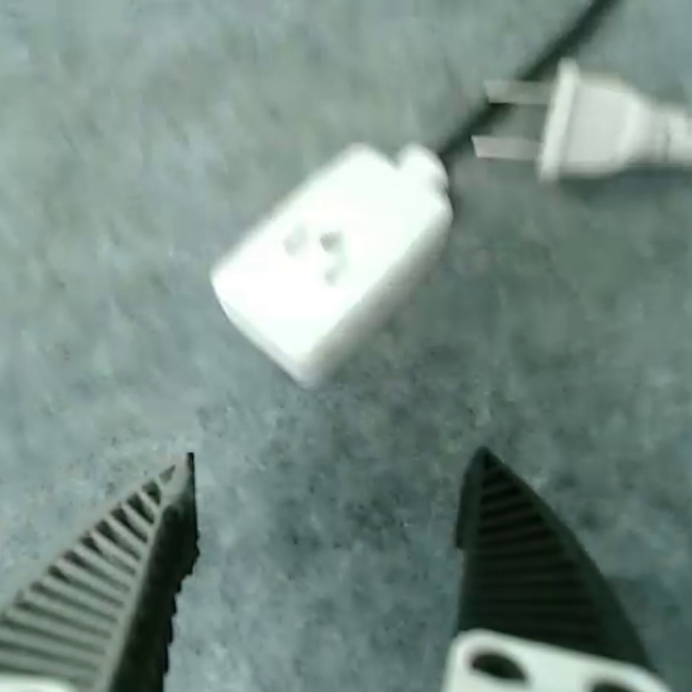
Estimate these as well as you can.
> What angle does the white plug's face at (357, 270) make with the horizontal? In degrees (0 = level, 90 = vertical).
8 deg.
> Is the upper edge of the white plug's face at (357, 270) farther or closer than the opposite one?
Farther.
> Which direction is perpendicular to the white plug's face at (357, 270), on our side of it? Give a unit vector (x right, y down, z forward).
x=-0.05, y=-0.36, z=-0.93
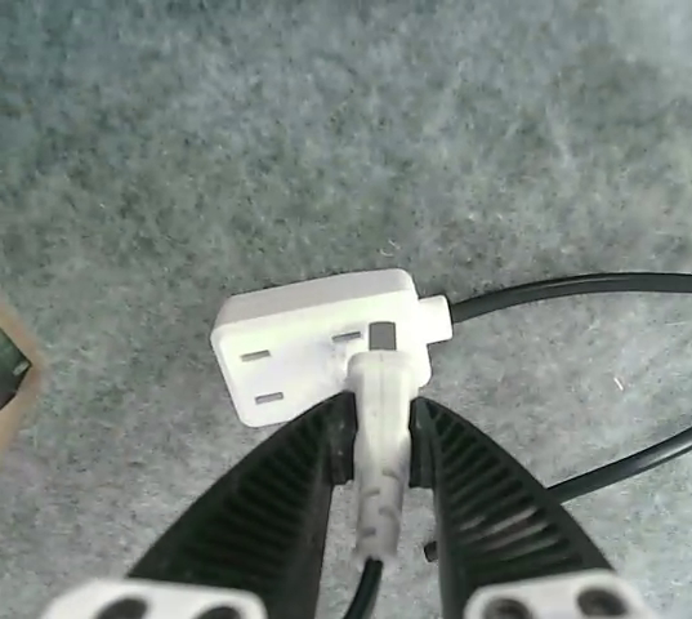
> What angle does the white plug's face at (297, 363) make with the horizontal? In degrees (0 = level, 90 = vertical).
2 deg.
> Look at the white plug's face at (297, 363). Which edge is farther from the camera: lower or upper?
The lower edge.
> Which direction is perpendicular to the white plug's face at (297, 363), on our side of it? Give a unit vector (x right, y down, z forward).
x=-0.06, y=0.44, z=-0.89
